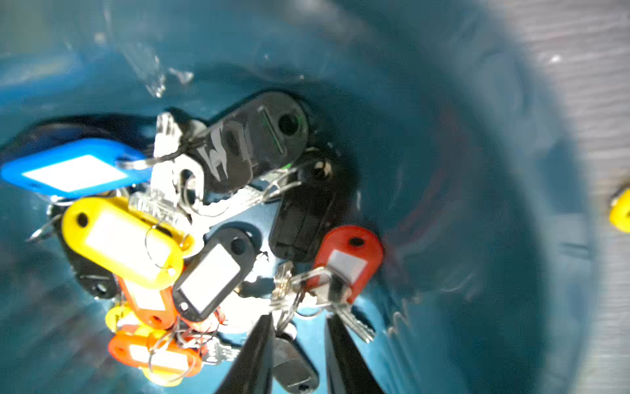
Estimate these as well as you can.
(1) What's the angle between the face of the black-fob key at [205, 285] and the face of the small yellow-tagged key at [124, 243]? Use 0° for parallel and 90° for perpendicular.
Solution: 14 degrees
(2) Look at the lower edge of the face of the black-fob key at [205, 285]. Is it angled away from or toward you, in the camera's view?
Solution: away from me
